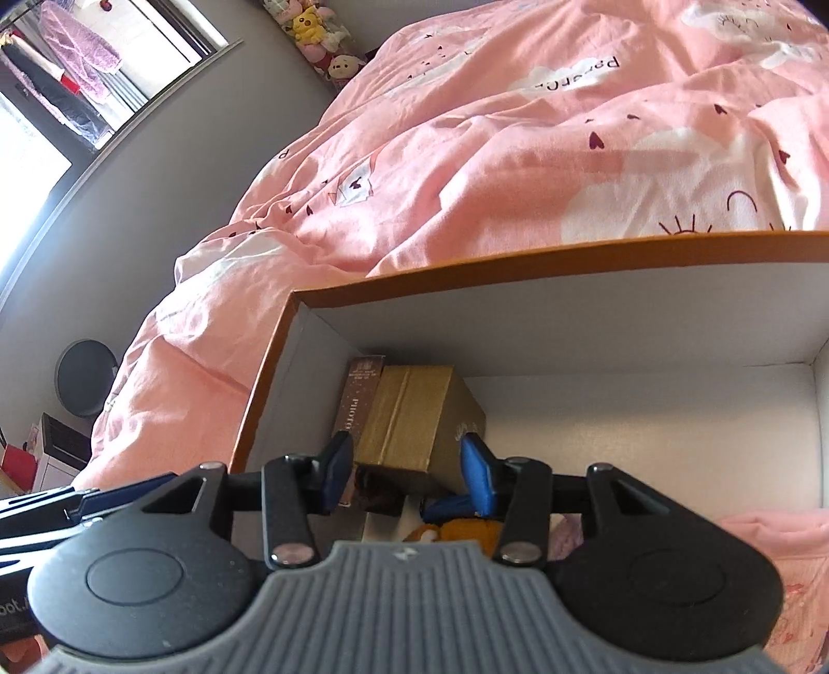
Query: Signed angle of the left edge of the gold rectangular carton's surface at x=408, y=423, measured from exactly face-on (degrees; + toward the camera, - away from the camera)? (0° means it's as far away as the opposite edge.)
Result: -30
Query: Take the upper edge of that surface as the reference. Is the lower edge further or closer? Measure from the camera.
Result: Closer
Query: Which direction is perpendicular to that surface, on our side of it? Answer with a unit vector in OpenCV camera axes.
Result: [-0.45, -0.57, -0.69]
